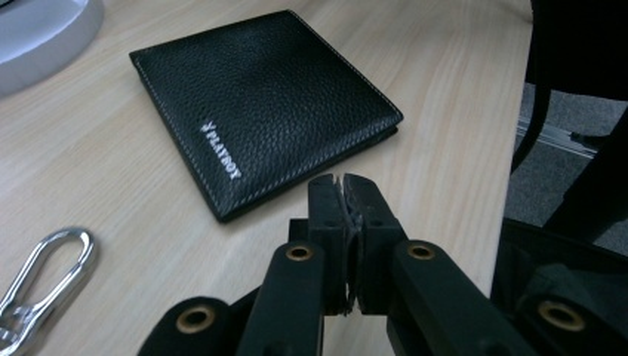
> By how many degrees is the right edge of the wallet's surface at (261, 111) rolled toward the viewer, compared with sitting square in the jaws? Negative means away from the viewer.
-3
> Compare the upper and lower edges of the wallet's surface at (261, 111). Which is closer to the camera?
The lower edge.
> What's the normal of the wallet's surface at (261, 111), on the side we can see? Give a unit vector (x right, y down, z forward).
(0.06, -0.54, -0.84)
